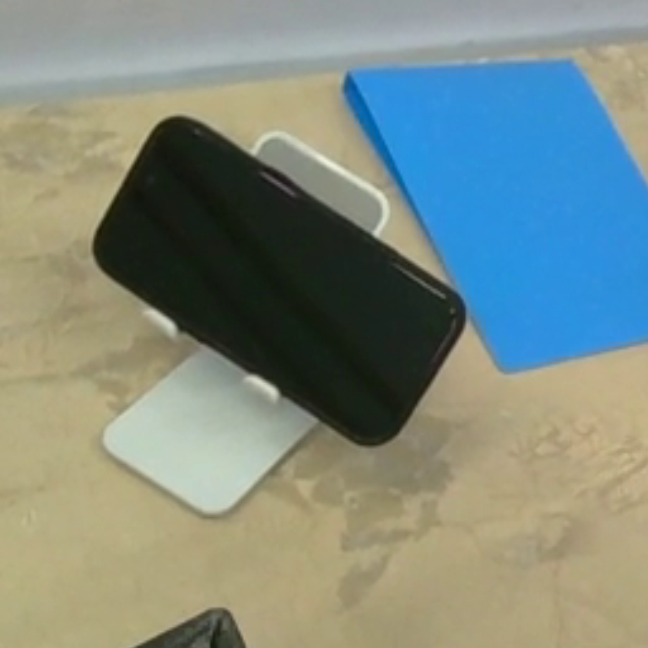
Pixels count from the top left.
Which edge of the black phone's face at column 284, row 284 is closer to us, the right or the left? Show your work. Normal (right, down, forward): x=-0.32, y=0.01, z=-0.95
Result: right
